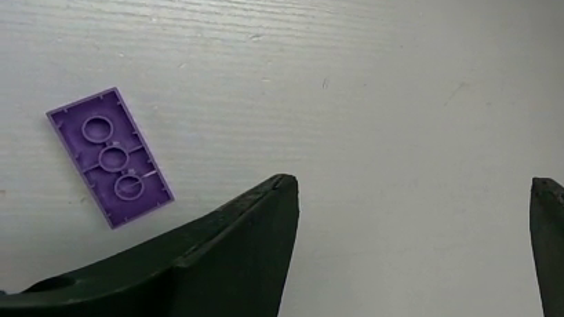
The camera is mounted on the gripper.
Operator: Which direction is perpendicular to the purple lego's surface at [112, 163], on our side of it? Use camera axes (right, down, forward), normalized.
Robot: [0.23, 0.09, -0.97]
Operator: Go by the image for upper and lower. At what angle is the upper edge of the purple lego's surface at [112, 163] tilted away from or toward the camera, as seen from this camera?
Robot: 6° toward
